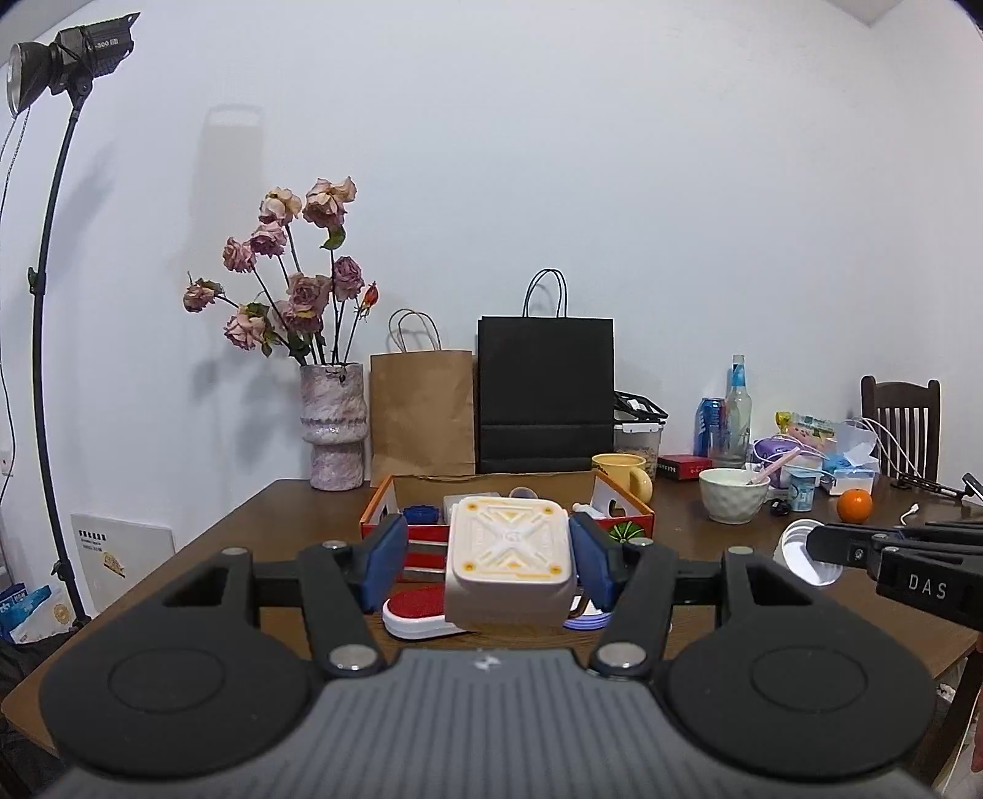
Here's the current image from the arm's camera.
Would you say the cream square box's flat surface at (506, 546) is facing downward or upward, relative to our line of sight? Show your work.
Normal (right, down, forward): (0.03, -0.82, -0.57)
Result: Up

